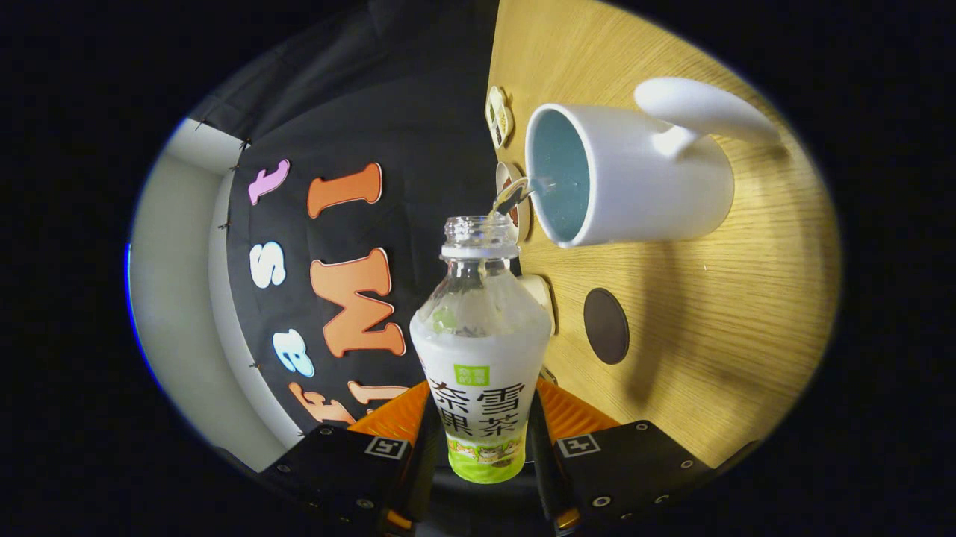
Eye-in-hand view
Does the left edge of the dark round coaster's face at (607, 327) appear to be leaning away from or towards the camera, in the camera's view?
Away from the camera
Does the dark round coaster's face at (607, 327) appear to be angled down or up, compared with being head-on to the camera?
Down
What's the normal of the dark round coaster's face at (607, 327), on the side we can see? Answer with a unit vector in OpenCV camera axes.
x=-0.98, y=0.18, z=-0.09
